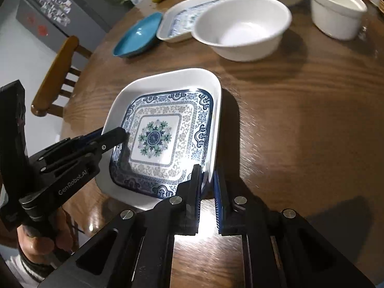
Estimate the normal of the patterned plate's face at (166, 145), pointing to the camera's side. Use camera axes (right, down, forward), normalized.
(-0.39, -0.29, -0.87)

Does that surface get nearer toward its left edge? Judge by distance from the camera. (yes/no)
No.

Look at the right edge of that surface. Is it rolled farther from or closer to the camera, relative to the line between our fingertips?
Closer.

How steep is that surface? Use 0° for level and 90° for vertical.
3 deg.

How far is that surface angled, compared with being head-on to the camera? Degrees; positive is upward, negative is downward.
20

